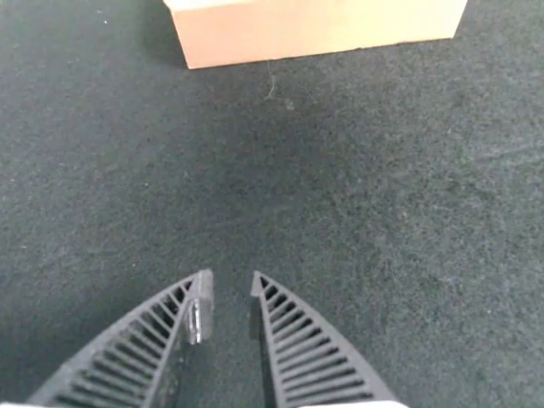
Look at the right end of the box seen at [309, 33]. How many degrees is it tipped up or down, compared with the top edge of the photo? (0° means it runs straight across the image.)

Up by 4°.

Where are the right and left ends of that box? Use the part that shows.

[464, 22] and [168, 43]

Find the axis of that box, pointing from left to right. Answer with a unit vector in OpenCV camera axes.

x=1.00, y=-0.04, z=-0.01

